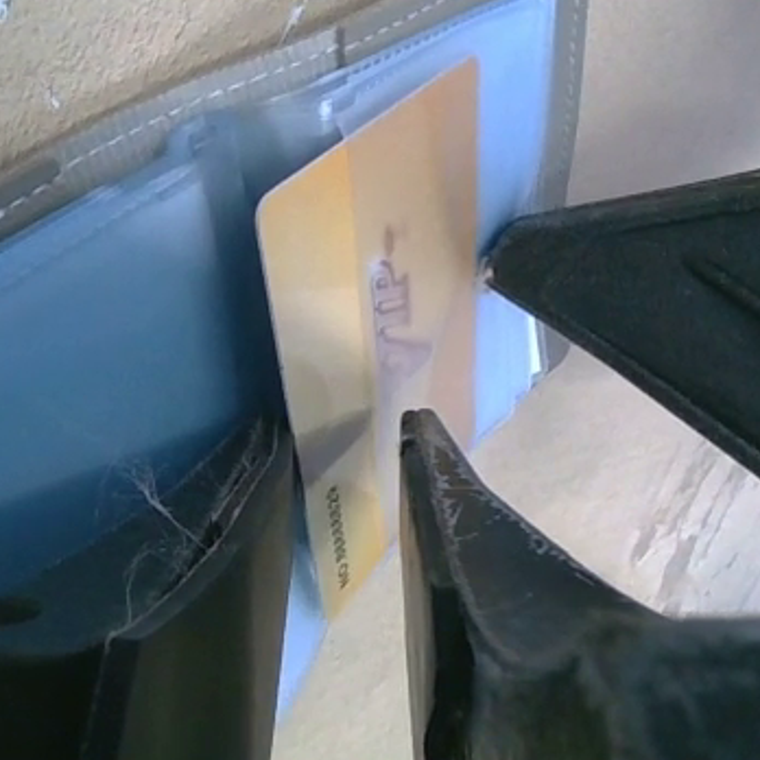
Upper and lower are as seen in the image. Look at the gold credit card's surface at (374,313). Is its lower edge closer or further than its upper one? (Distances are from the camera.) Further.
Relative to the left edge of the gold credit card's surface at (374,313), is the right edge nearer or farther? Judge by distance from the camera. Farther.
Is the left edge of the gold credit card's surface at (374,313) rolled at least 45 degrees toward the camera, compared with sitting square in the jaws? Yes.
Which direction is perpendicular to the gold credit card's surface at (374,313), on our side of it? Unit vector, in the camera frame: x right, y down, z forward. x=0.81, y=0.32, z=-0.49
